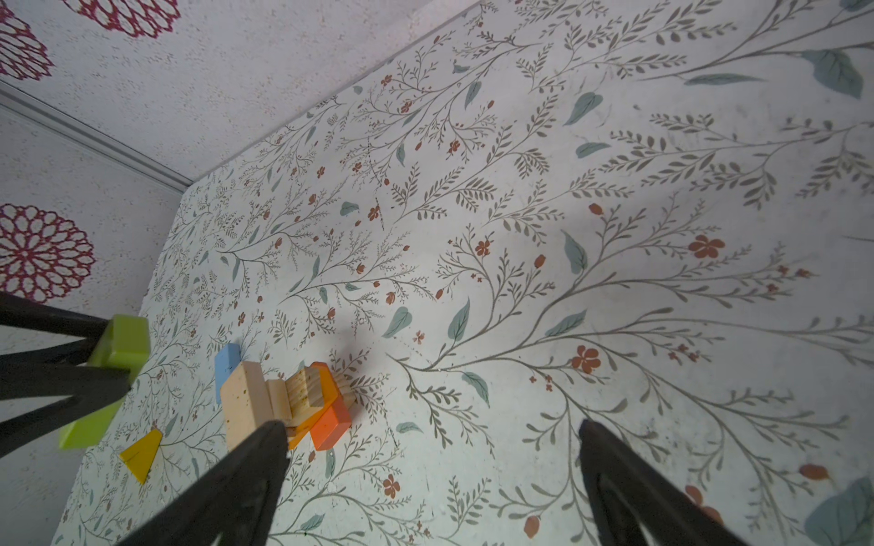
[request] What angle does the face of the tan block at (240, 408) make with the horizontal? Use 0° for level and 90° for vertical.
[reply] 0 deg
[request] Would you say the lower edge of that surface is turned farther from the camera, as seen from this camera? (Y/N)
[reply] N
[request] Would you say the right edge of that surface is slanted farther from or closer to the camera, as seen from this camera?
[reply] Closer to the camera
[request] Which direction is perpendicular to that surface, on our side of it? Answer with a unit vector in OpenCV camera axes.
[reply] [-0.50, -0.32, -0.80]
